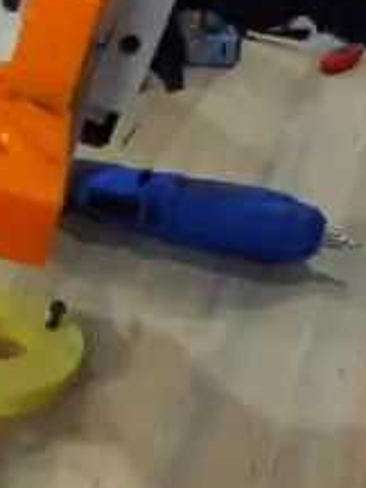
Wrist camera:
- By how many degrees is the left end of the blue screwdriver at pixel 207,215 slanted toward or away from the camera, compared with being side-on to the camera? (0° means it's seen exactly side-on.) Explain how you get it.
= Ends: left 68,185; right 357,248
Axis, right to left (right, down, forward): (-0.96, -0.23, 0.13)
Result: away from the camera by 6°
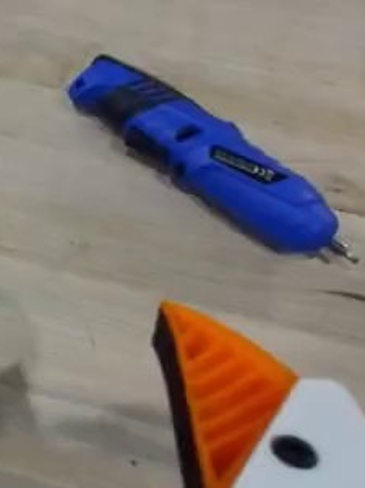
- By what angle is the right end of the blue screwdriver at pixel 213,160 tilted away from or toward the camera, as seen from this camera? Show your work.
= Ends: right 350,267; left 86,62
Axis, left to right (right, down, forward): (0.75, 0.66, -0.05)
Result: toward the camera by 6°
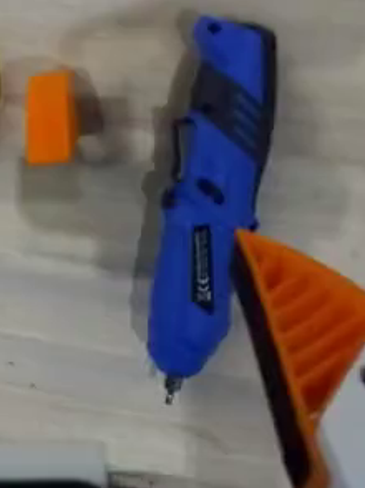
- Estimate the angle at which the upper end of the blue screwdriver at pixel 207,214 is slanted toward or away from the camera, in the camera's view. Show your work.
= Ends: upper 247,21; lower 168,403
Axis, lower to upper (right, down, forward): (0.19, -0.96, -0.22)
Result: toward the camera by 11°
